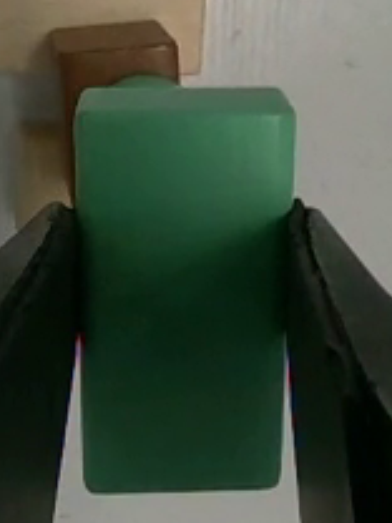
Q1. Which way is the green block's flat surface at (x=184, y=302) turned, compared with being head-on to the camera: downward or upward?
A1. Down.

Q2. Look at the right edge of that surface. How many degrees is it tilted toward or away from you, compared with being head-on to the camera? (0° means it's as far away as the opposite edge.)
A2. 6° away.

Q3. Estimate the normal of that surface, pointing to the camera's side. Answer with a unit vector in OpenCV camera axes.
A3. (0.10, 0.35, -0.93)

